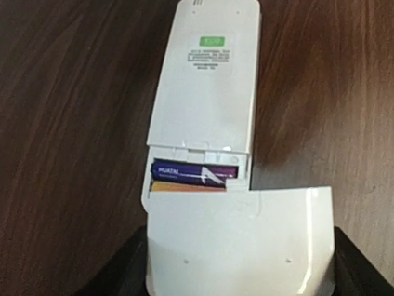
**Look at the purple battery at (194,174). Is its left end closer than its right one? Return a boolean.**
false

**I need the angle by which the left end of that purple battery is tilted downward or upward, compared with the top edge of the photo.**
6° upward

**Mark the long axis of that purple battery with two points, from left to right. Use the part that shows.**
(151,169) and (236,177)

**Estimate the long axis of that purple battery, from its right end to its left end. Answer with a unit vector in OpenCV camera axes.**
(-0.97, -0.07, 0.23)

